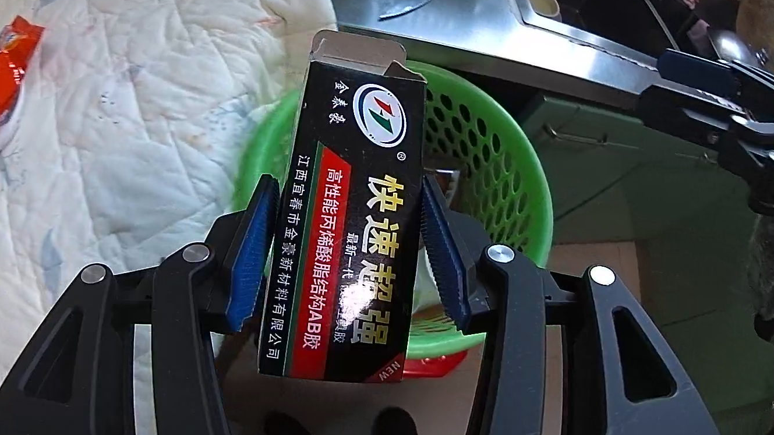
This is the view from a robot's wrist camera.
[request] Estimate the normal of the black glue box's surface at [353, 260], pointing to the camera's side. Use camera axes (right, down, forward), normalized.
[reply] [0.36, -0.11, -0.93]
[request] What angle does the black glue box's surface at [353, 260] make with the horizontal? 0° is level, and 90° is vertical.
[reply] 12 degrees
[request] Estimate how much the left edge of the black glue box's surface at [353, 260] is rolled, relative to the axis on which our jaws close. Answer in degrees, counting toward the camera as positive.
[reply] 14
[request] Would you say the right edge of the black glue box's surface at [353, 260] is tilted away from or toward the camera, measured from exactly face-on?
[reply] away from the camera
